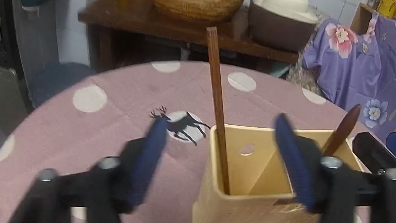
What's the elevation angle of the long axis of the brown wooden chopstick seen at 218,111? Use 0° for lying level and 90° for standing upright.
65 degrees
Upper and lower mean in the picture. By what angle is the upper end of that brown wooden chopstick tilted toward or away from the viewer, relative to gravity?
16 degrees away
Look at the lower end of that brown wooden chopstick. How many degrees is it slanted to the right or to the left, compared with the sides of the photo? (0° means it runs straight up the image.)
5 degrees right
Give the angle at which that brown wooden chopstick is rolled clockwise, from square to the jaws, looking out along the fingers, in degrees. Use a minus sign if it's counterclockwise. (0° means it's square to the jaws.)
-5
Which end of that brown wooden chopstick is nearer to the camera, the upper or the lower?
Upper
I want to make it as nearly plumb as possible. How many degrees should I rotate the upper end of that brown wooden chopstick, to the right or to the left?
Turn it 21 degrees right
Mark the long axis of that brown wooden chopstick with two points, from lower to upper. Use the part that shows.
226,194 and 211,26
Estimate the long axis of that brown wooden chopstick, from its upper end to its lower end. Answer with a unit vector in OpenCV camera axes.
(0.11, 0.91, 0.40)
